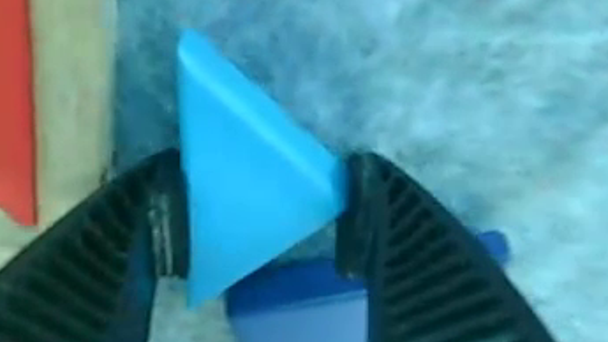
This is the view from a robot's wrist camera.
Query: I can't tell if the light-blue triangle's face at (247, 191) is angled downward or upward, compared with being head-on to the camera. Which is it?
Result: downward
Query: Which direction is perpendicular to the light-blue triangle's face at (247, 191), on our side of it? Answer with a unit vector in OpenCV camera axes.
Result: (-0.06, 0.57, -0.82)
